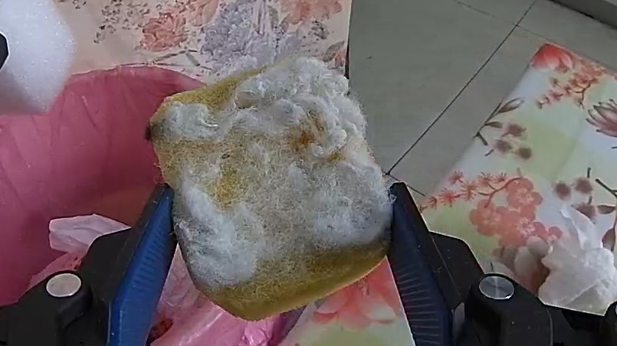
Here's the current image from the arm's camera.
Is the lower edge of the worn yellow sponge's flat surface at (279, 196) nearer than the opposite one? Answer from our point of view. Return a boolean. true
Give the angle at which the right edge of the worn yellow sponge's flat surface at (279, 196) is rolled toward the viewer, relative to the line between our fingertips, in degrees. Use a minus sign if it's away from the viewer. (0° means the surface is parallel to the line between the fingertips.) 8
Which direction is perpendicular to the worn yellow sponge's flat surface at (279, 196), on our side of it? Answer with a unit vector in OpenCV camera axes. x=-0.07, y=-0.34, z=-0.94
